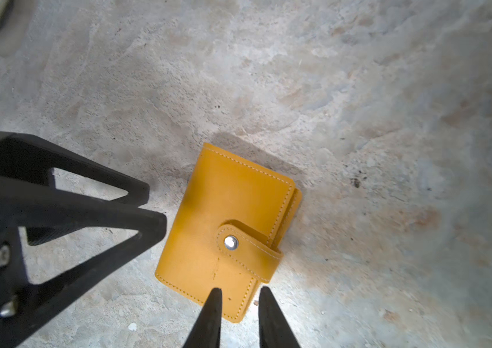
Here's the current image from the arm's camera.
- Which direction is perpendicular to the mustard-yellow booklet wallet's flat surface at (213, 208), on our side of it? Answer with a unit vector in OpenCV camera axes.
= (-0.22, -0.04, -0.97)
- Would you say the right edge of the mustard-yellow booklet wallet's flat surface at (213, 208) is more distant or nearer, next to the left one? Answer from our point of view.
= Nearer
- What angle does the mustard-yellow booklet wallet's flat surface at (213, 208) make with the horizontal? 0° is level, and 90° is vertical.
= 2 deg
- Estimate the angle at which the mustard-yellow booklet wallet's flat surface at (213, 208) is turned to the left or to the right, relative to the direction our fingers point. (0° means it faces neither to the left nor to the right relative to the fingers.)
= 16 deg left
